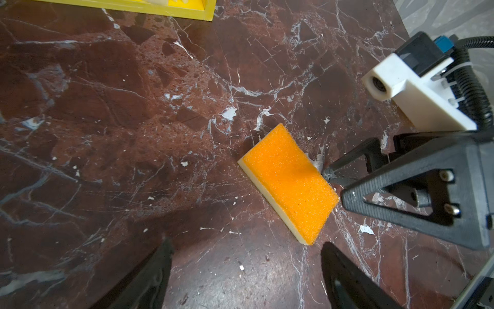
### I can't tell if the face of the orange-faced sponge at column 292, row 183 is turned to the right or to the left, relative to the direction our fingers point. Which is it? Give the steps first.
Normal (right, down, forward): x=0.35, y=-0.24, z=-0.91
Fingers: x=-0.02, y=-0.45, z=0.89
Result: Right.

